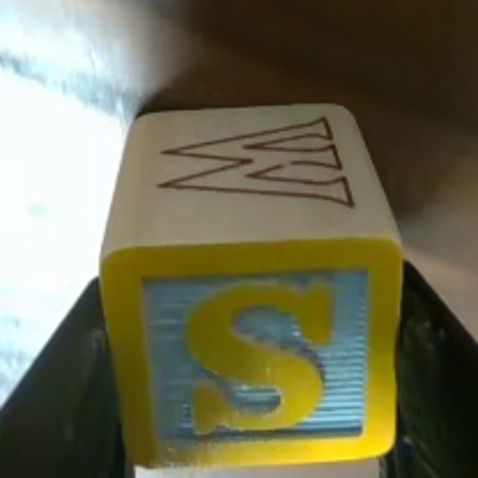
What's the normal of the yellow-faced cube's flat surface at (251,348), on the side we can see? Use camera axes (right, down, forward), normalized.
(0.03, 0.50, -0.86)
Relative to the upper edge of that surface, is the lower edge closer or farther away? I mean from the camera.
Farther away.
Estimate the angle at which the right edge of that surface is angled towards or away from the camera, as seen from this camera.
3 degrees away from the camera.
